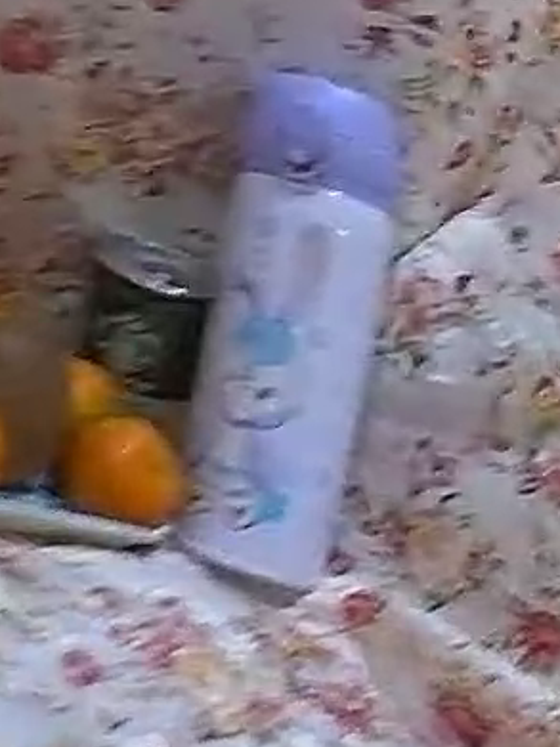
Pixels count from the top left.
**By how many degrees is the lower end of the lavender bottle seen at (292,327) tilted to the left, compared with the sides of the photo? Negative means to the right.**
9

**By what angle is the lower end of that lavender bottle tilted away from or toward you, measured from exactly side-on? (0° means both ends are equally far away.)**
Toward by 2°

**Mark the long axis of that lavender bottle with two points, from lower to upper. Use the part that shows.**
(245,581) and (323,74)

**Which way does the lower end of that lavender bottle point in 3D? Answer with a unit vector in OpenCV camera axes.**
(-0.22, 0.98, 0.01)

